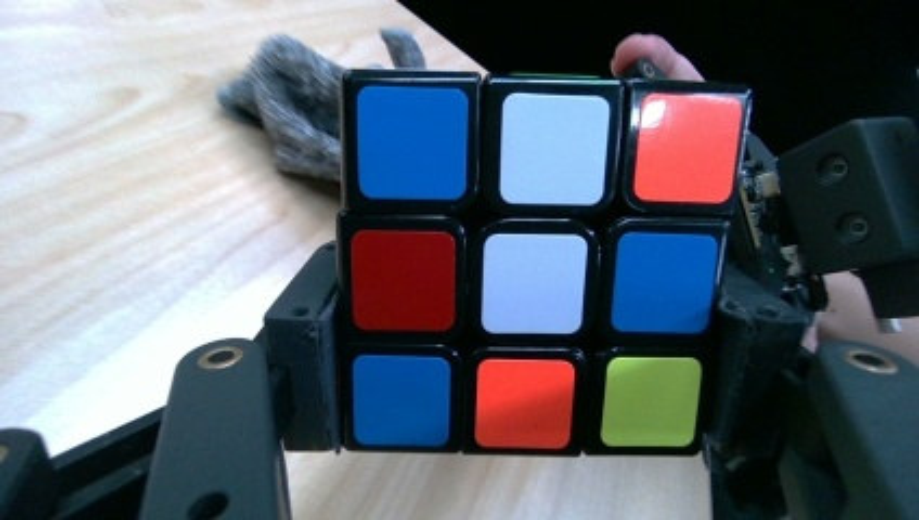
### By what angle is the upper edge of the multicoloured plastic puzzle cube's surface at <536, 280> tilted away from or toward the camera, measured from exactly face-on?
15° toward the camera.

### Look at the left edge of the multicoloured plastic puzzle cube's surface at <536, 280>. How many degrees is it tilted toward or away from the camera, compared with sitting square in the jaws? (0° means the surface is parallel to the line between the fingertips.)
2° away from the camera.

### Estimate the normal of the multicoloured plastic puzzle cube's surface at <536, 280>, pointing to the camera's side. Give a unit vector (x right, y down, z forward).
[-0.03, 0.21, -0.98]

